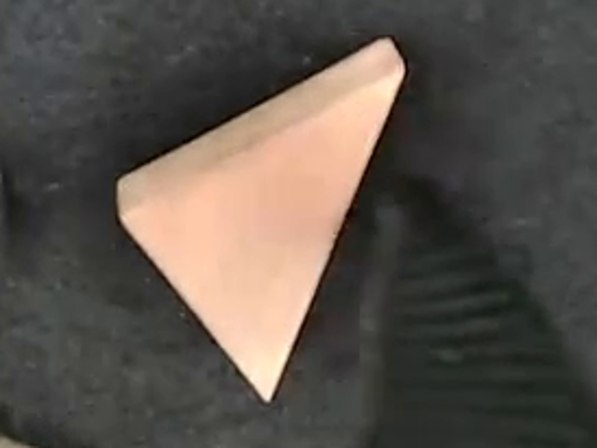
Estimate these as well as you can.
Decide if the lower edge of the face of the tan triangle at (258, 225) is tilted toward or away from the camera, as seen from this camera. away
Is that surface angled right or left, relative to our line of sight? right
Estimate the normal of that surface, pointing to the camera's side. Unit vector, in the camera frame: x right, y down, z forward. x=0.18, y=0.55, z=-0.82
